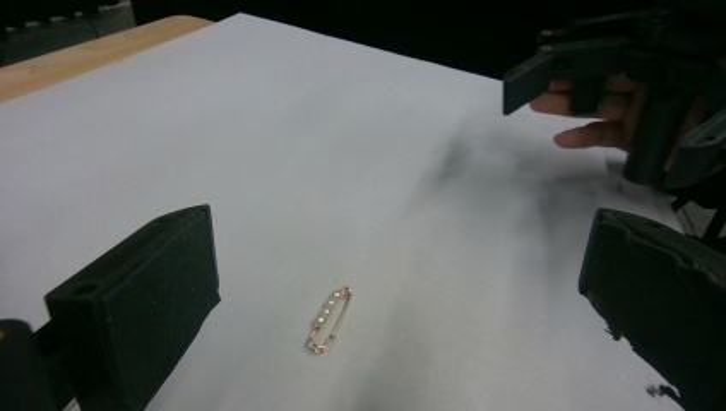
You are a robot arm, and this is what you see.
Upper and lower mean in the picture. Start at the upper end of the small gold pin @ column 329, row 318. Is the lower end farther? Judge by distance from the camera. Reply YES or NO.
NO
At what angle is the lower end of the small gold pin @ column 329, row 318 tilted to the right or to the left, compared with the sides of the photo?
26 degrees to the left.
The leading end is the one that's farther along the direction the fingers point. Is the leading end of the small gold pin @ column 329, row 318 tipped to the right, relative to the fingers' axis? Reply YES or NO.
YES
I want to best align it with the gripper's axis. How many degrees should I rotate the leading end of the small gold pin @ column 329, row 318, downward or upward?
Turn it 20 degrees downward.
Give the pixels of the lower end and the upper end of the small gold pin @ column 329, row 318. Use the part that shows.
column 313, row 352 and column 345, row 286
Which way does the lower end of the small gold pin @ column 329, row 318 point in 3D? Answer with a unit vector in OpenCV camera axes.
(-0.33, 0.59, -0.74)
